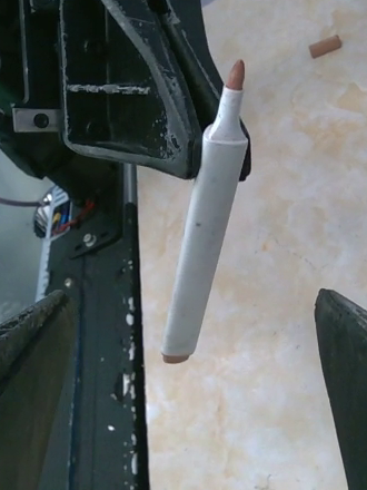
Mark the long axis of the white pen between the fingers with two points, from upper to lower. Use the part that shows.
(241, 60) and (176, 364)
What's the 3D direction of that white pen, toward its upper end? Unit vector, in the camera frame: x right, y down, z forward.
[0.16, -0.84, -0.52]
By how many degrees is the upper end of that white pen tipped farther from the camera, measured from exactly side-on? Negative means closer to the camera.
-30
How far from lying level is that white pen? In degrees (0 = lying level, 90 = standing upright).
43°
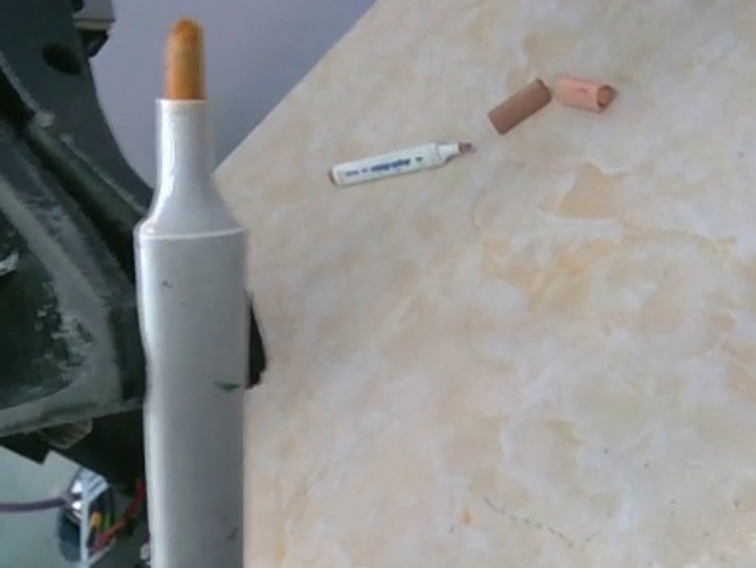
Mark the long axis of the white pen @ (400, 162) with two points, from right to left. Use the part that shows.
(473, 146) and (330, 178)
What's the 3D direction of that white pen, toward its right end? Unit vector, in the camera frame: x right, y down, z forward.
[0.72, -0.05, -0.69]
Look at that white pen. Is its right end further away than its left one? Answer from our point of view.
no
